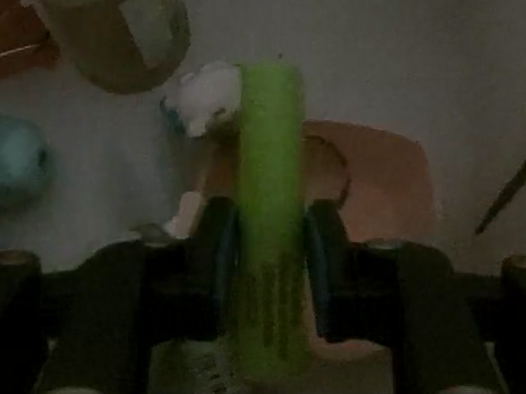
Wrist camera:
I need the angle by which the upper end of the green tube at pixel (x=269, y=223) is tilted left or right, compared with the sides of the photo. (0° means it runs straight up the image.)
0°
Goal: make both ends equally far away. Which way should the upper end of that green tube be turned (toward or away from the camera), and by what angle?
turn it 20° toward the camera
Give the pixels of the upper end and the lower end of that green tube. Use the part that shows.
(x=270, y=62) and (x=268, y=383)
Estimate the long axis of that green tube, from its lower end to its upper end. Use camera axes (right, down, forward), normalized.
x=0.01, y=-0.93, z=0.36
